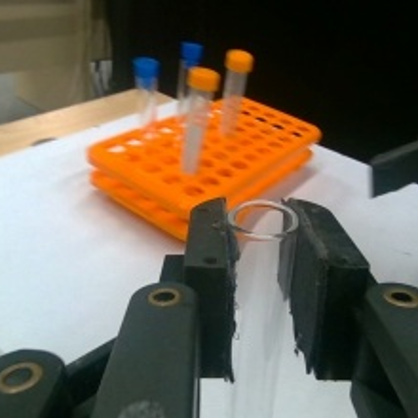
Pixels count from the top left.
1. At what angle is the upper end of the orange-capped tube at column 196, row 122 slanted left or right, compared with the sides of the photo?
10 degrees right
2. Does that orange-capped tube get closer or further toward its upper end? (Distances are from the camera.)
closer
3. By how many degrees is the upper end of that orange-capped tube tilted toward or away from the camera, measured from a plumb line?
3 degrees away
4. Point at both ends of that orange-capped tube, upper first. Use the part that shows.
column 206, row 68 and column 187, row 173
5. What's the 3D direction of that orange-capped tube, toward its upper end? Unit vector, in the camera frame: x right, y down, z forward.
x=0.18, y=-0.84, z=-0.51
